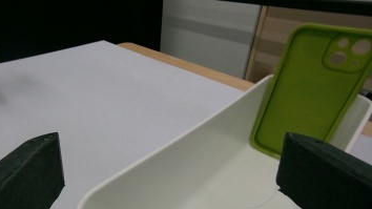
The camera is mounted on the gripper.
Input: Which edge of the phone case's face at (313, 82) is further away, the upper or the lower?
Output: The lower edge
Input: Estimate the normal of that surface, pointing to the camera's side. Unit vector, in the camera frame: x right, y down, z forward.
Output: (-0.50, 0.24, -0.83)
